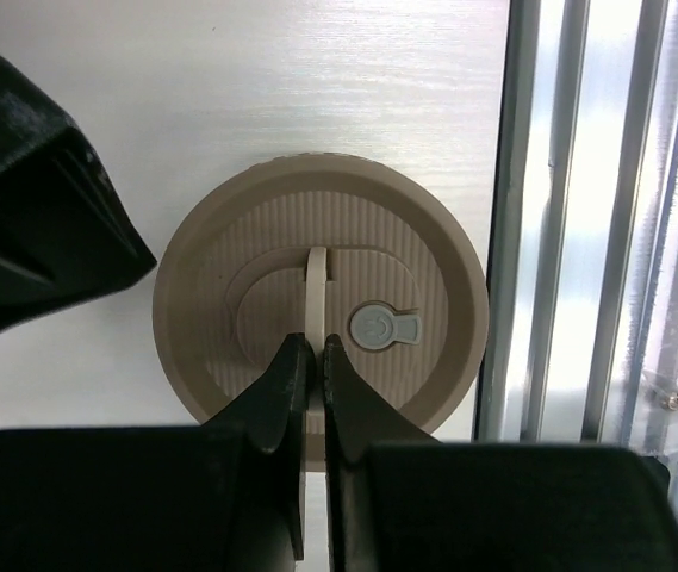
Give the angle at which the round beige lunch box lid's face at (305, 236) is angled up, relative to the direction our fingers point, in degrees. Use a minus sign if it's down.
36
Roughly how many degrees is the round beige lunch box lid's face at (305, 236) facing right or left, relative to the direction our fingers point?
1 degree right
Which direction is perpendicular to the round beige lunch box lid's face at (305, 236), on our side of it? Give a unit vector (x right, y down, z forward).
(0.05, 0.24, -0.97)
